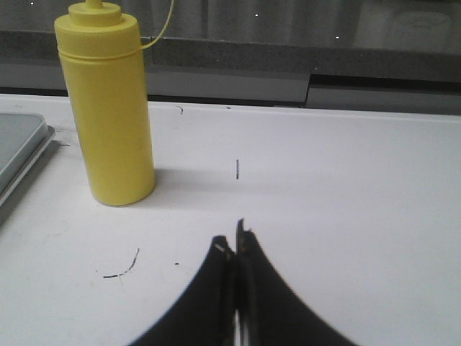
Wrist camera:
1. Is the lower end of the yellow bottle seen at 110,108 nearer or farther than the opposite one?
farther
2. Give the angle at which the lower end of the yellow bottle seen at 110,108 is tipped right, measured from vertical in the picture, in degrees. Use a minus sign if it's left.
9
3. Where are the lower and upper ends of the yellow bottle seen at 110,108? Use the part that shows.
124,204 and 94,0
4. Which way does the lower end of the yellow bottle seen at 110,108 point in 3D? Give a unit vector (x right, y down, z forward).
[-0.06, 0.81, 0.58]
